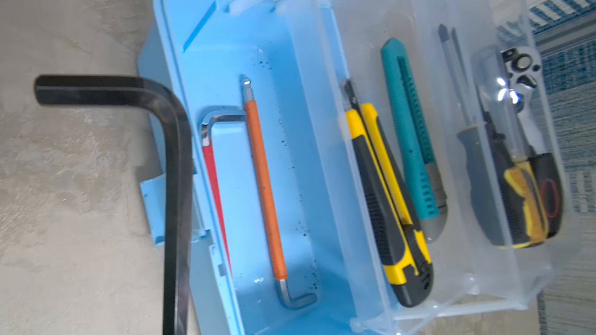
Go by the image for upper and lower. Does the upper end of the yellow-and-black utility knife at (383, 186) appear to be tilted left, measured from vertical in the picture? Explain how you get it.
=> Ends: upper (347, 79); lower (424, 306)
Result: Yep
